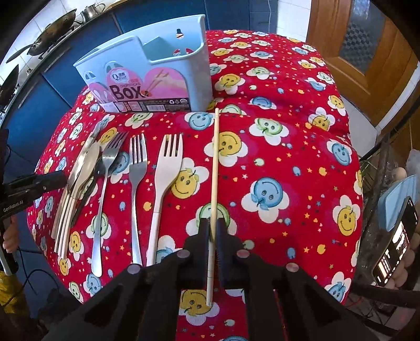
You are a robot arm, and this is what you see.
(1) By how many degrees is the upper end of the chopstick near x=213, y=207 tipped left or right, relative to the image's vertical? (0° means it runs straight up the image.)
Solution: right by 2°
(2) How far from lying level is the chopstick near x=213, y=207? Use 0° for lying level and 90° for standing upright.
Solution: 1°
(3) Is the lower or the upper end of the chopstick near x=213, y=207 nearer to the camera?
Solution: the lower end
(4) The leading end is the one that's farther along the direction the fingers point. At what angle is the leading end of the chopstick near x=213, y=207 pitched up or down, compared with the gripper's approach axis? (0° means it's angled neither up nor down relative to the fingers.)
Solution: up by 54°
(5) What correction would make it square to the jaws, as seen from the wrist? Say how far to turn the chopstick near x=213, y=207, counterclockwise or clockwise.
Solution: turn it counterclockwise by 3°
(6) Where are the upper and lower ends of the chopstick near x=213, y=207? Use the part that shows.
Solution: x=217, y=108 and x=209, y=306
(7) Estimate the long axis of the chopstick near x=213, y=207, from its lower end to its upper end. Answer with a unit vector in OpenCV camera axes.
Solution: [0.04, -0.90, 0.43]
